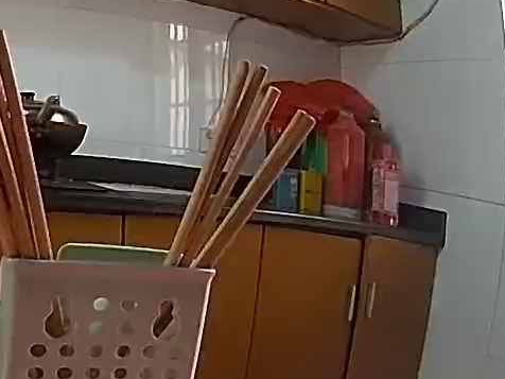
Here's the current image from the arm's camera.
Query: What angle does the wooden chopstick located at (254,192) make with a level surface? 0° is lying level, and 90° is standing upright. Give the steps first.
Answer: Ends: upper (308,113); lower (197,270)
Axis, lower to upper (right, down, forward): (0.60, -0.80, -0.04)
Up: (0.13, -0.99, 0.00)
Result: 60°
